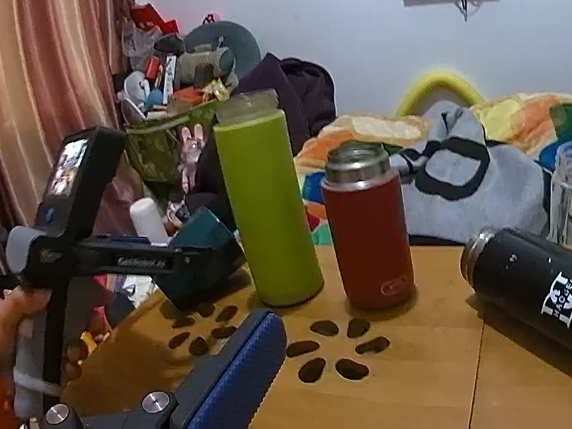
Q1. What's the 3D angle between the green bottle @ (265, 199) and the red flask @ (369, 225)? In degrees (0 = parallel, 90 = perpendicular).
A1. 4°.

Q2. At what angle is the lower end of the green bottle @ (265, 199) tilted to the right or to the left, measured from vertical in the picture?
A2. Right by 15°.

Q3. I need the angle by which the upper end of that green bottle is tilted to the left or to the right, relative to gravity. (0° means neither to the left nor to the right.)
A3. Left by 1°.

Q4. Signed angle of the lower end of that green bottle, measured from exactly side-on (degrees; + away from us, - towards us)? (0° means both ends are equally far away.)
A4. 18

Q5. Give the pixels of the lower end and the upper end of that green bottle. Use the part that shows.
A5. (297, 303) and (240, 94)

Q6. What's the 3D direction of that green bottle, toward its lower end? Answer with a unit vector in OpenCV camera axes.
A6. x=0.25, y=0.91, z=0.34

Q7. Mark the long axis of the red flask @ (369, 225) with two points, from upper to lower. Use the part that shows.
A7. (355, 140) and (385, 309)

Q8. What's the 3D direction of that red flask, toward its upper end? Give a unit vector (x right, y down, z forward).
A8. x=-0.22, y=-0.93, z=-0.29

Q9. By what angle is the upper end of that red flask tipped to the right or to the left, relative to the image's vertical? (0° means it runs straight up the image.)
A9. Left by 10°.

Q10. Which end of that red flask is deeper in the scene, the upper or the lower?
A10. Lower.

